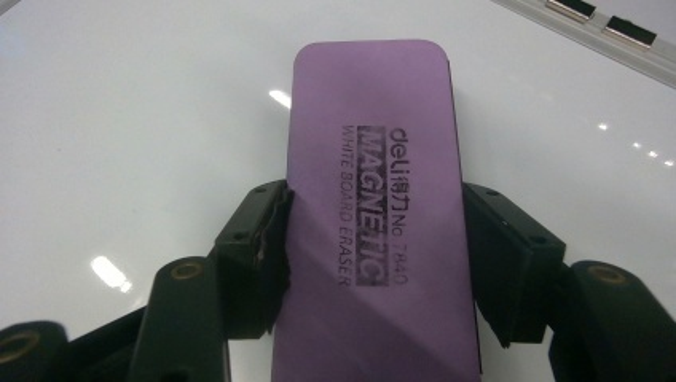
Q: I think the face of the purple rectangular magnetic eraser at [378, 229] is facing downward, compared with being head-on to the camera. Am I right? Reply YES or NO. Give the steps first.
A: Normal (right, down, forward): (-0.07, -0.26, -0.96)
Result: NO
